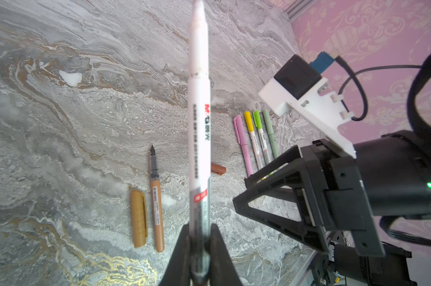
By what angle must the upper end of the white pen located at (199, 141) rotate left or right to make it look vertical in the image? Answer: 0 degrees
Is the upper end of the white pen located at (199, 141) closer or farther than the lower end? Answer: closer
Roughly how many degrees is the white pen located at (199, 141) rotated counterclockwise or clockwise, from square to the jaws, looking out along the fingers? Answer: 0 degrees
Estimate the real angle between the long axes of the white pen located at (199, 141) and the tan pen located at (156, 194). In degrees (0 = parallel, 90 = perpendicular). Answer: 18 degrees
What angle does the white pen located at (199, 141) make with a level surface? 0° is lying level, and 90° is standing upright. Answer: 17 degrees
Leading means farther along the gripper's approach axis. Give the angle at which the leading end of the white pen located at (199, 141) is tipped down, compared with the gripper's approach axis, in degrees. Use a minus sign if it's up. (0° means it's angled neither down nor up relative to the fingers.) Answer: -68
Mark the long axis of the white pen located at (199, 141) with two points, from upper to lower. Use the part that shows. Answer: (199, 0) and (199, 284)
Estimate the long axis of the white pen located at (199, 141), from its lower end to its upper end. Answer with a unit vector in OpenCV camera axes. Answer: x=0.01, y=-1.00, z=-0.10
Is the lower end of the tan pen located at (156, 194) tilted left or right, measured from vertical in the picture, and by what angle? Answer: right by 4 degrees
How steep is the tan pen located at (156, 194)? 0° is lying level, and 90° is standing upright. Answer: 0 degrees
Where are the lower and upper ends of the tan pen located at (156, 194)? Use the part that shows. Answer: (160, 252) and (152, 145)
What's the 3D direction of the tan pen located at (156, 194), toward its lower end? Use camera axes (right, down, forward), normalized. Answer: x=0.15, y=0.98, z=-0.16
